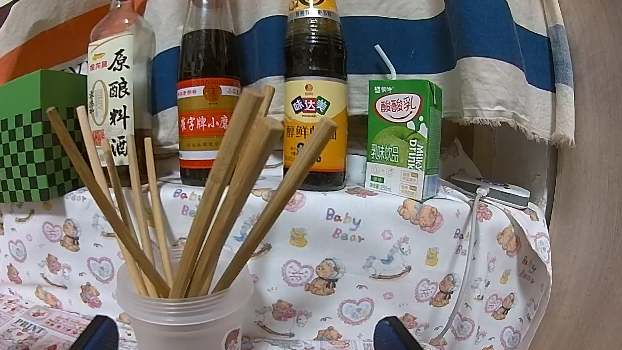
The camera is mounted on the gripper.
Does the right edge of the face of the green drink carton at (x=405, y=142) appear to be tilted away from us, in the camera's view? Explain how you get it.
Normal (right, down, forward): (-0.67, 0.05, -0.74)
Result: no
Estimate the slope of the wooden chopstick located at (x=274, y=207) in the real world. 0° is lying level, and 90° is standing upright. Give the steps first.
Ends: lower (x=217, y=294); upper (x=331, y=119)
Axis, upper to lower (right, down, forward): (-0.52, 0.77, 0.37)
Up: (0.05, -0.99, -0.10)
Result: 56 degrees
